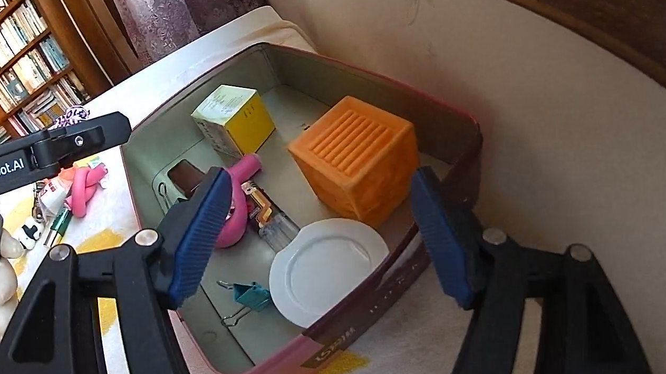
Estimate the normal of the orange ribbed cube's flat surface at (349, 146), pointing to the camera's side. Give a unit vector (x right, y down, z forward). x=-0.29, y=-0.57, z=-0.77
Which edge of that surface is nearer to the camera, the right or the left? the right edge
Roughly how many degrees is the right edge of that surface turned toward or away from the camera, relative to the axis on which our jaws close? 19 degrees toward the camera
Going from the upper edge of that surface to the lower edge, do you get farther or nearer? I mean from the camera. nearer
